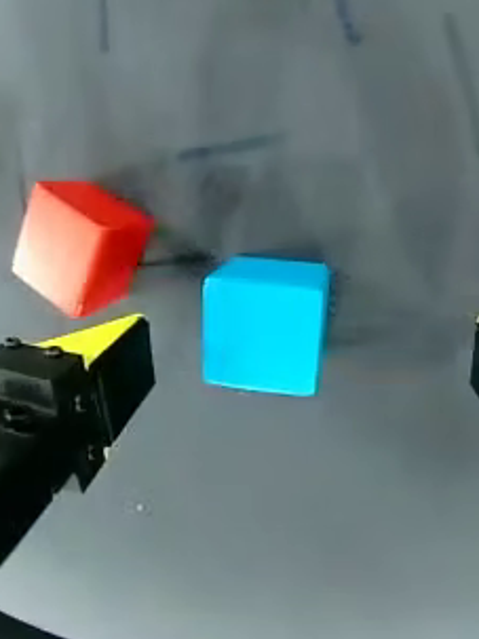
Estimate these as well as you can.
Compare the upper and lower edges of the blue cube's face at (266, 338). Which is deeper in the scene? the lower edge
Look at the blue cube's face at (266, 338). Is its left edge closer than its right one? no
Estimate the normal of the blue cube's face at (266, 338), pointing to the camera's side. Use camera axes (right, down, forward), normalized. [-0.25, 0.31, -0.92]
